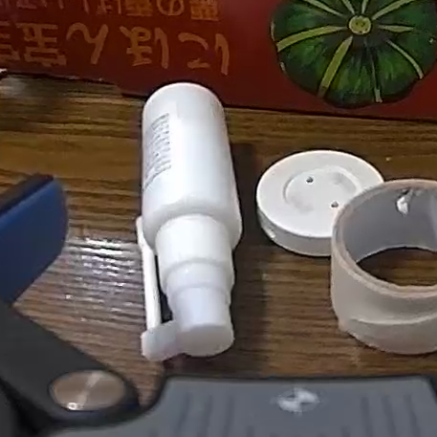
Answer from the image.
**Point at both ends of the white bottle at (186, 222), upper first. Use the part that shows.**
(186, 83) and (190, 361)

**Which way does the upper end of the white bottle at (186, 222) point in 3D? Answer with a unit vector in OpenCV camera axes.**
x=-0.03, y=-0.82, z=0.57

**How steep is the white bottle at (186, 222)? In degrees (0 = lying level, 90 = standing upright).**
12°

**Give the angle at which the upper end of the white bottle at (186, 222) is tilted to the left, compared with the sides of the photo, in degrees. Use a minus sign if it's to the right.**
1

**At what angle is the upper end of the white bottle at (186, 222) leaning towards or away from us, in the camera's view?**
Away from us by 36°

